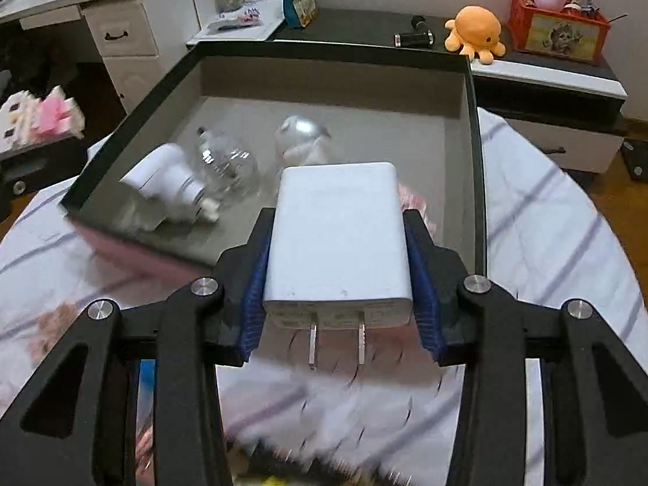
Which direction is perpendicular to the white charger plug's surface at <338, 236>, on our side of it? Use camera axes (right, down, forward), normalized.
x=-0.07, y=-0.58, z=-0.81
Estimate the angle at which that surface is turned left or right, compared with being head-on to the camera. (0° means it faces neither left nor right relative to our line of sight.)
left by 3°
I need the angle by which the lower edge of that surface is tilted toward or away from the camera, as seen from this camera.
toward by 37°
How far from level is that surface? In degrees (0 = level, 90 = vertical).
6°
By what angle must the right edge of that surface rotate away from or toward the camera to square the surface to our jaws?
turn it away from the camera by 3°
